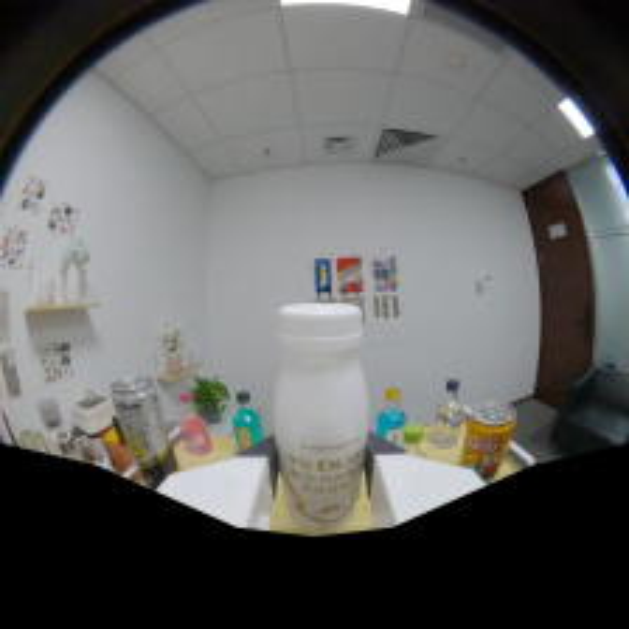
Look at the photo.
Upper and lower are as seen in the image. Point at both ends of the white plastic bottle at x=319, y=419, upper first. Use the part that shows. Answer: x=320, y=304 and x=318, y=529
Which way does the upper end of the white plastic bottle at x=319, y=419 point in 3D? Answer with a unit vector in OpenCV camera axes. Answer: [0.00, -1.00, -0.06]
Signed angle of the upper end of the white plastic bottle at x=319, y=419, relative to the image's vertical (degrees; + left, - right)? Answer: -1
